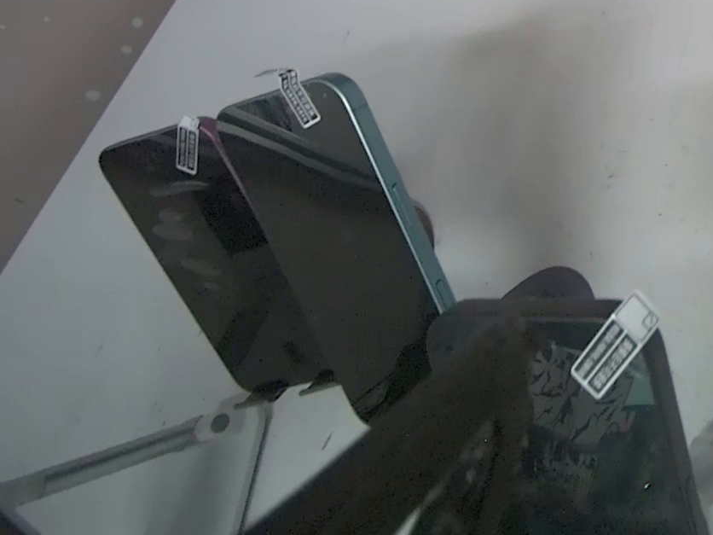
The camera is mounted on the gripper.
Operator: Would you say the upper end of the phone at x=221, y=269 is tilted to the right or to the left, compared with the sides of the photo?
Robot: To the left.
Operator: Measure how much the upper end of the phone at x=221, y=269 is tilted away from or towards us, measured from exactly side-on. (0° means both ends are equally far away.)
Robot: 13 degrees towards us.
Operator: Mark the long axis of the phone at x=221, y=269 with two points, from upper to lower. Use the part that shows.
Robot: x=140, y=135 and x=298, y=396
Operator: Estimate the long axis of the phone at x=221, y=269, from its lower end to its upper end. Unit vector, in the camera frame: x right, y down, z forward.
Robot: x=-0.47, y=-0.83, z=-0.29
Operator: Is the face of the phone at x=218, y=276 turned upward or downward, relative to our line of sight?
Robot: Downward.
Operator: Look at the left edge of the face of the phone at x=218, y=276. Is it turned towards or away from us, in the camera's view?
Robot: Away from us.
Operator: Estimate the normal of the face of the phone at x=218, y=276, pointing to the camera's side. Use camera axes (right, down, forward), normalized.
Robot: x=-0.59, y=0.54, z=-0.60
